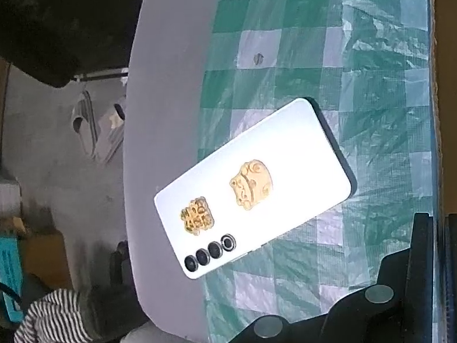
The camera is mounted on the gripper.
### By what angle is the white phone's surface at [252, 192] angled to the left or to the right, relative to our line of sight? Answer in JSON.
{"direction": "left", "degrees": 28}

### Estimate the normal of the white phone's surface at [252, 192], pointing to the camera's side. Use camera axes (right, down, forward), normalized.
x=-0.53, y=0.00, z=-0.85

